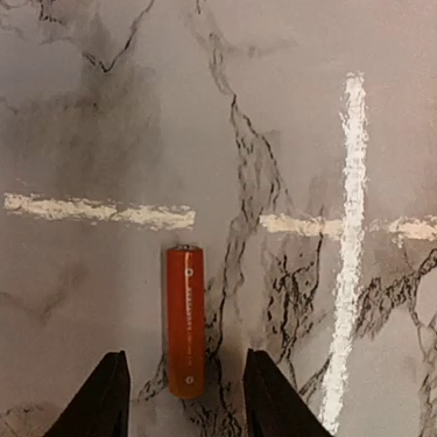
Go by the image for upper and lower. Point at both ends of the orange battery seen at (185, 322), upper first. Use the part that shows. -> (185, 246) and (186, 398)
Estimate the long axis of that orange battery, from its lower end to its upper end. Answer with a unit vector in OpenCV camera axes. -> [-0.01, -1.00, -0.04]
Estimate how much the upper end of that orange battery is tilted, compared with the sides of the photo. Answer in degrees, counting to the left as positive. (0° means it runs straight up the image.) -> 0
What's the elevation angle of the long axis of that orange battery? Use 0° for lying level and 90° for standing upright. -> 1 deg
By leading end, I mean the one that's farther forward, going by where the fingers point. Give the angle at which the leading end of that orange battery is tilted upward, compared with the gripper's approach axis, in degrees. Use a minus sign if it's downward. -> 61
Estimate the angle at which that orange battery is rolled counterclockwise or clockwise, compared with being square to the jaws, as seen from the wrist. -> 1 deg CW
